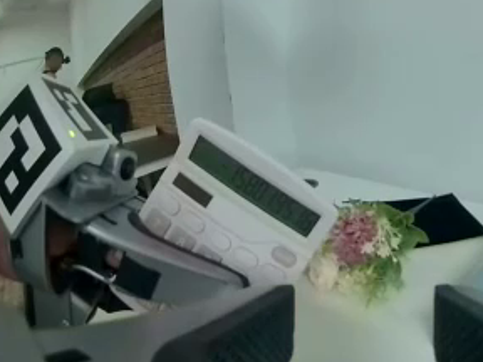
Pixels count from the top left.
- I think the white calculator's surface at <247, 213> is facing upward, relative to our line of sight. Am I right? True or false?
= false
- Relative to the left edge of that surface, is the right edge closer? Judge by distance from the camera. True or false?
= true
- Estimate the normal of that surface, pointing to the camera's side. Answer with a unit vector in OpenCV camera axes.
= [-0.25, 0.14, -0.96]
